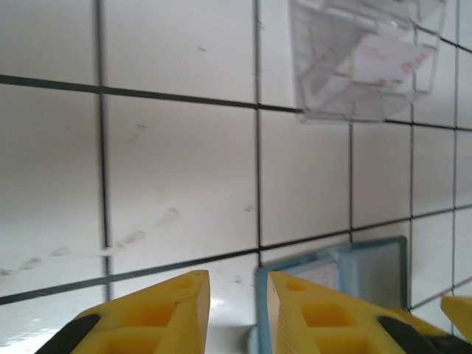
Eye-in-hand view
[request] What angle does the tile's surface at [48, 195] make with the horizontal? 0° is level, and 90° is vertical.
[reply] 0°
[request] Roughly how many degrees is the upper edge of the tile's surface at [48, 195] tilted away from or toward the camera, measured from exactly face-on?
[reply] toward the camera by 5°
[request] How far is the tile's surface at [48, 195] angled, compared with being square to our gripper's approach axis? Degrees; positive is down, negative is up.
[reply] -24
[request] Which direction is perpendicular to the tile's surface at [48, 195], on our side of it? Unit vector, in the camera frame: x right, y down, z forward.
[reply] x=0.52, y=0.03, z=-0.85
